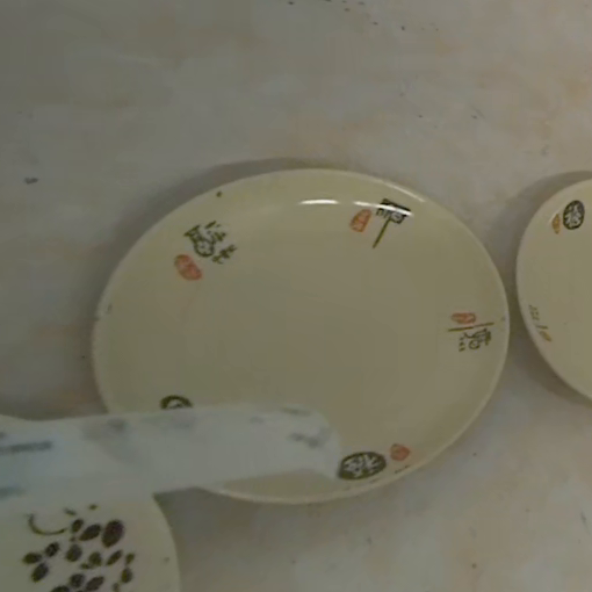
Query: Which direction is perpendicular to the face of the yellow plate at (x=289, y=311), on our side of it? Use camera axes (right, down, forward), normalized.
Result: (0.34, -0.37, -0.86)
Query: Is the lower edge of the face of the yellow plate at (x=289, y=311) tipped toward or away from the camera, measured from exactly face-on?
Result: toward
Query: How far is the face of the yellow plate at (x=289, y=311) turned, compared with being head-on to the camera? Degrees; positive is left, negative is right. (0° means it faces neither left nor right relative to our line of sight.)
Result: -21
